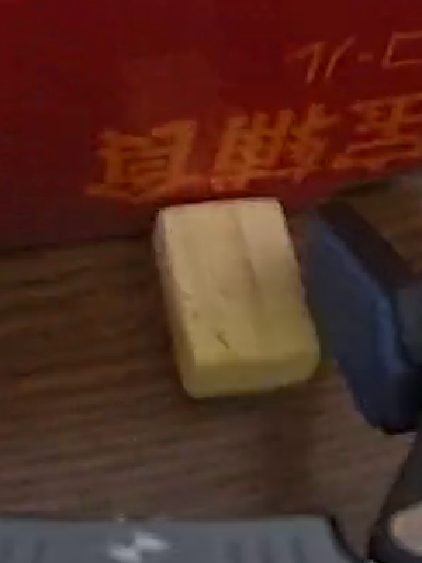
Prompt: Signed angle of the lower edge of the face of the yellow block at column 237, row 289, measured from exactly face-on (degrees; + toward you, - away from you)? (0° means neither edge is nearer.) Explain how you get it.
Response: Normal (right, down, forward): x=0.15, y=-0.52, z=-0.84
Result: 31

